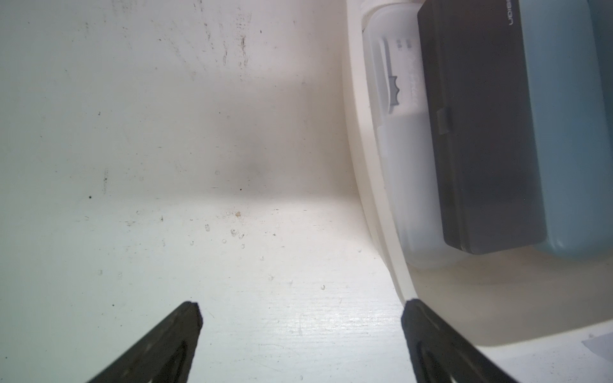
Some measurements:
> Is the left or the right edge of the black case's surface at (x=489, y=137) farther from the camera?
the right edge
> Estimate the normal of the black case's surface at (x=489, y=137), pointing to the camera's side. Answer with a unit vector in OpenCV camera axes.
[0.15, 0.02, -0.99]
